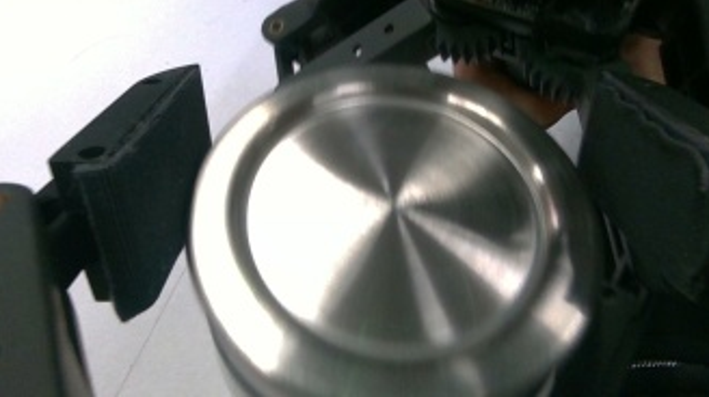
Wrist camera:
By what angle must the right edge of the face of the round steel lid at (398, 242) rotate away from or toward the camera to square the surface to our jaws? 0°
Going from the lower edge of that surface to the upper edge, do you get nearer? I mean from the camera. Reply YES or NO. NO
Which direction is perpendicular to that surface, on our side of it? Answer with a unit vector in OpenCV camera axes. x=-0.02, y=-0.39, z=-0.92
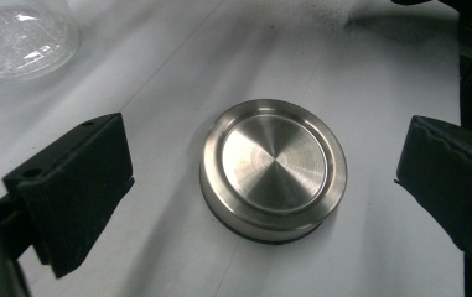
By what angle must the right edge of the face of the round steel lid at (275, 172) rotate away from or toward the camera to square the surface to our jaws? Turn it 8° toward the camera
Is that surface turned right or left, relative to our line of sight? Right
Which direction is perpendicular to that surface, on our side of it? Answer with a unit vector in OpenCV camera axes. x=0.10, y=-0.49, z=-0.86
